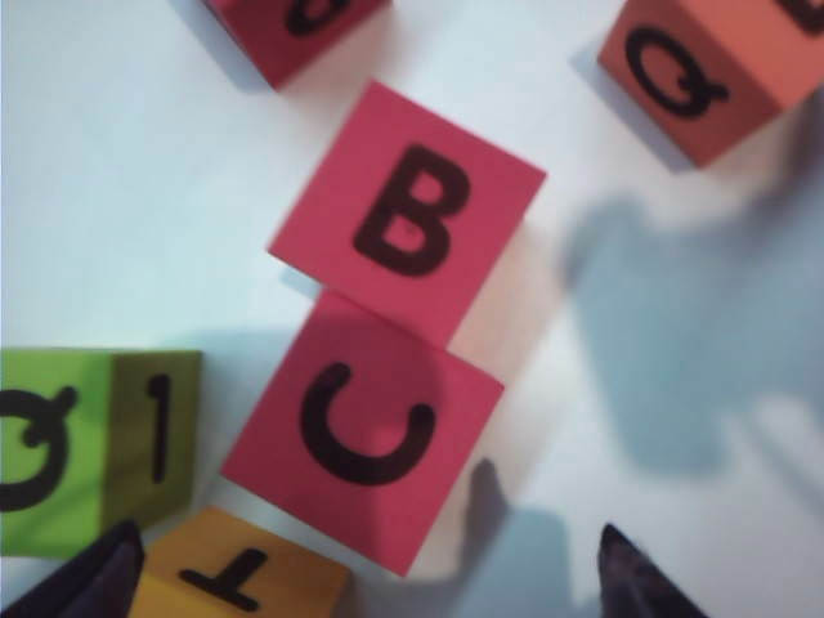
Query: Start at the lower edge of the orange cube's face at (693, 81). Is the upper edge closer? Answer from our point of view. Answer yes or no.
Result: Yes
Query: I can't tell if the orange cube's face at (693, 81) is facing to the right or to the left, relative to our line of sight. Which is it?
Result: Left
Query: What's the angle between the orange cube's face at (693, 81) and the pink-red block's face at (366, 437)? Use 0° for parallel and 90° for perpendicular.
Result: 89 degrees
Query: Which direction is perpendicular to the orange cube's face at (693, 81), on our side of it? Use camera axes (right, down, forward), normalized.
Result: [-0.75, 0.66, 0.02]
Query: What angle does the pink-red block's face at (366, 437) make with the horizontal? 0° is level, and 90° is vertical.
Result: 0 degrees
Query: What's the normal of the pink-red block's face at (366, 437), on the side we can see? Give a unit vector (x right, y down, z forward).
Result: [-0.06, -0.07, -1.00]
